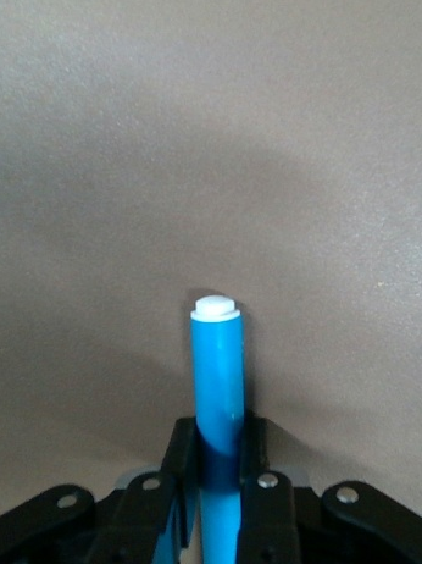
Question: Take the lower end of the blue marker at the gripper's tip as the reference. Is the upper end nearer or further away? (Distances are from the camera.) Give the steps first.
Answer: Ends: upper (218, 295); lower (220, 563)
Axis, lower to upper (right, down, forward): x=-0.01, y=-0.99, z=-0.17
Result: nearer

